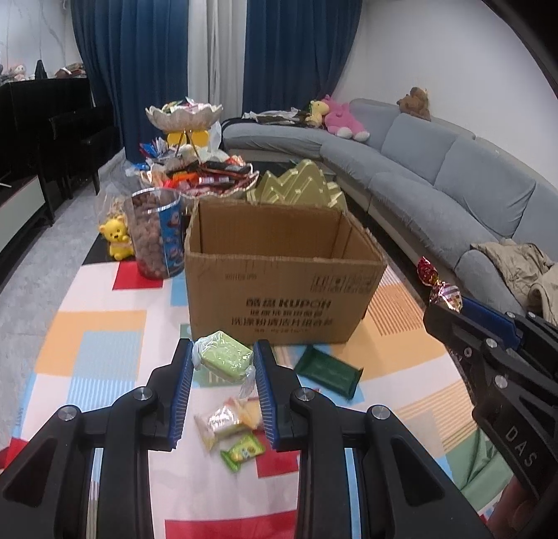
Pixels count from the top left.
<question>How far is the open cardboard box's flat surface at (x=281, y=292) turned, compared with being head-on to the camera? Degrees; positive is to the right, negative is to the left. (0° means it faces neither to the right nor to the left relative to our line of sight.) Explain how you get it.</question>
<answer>Normal (right, down, forward): [0.14, 0.63, -0.77]
Result: 11</answer>
